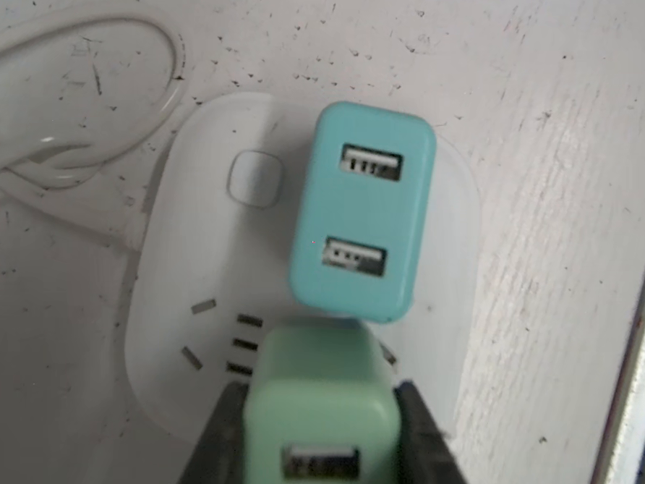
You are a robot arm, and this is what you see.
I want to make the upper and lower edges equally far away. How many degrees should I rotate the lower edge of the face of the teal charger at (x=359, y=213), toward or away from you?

turn it toward me by 1°

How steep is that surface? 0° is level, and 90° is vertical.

1°

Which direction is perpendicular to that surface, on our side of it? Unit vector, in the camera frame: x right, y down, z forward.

(-0.05, 0.07, -1.00)

